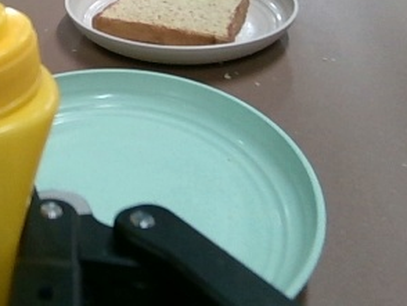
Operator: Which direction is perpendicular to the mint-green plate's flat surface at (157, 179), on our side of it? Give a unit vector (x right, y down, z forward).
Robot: [0.04, -0.77, -0.64]
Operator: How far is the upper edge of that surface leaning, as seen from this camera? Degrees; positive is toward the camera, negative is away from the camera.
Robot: -47
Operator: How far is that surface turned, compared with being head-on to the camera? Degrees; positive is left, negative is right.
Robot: 0
